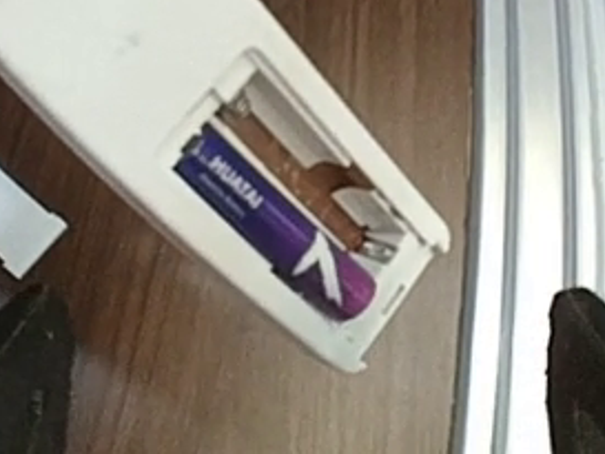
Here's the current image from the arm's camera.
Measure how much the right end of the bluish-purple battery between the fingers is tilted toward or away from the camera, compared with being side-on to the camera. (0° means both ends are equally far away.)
Away by 28°.
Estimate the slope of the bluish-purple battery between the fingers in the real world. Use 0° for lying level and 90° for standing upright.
27°.
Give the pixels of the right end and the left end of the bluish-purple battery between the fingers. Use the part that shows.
(362, 311) and (188, 142)
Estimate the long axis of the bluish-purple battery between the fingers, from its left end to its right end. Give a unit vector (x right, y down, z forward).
x=0.62, y=0.62, z=0.49
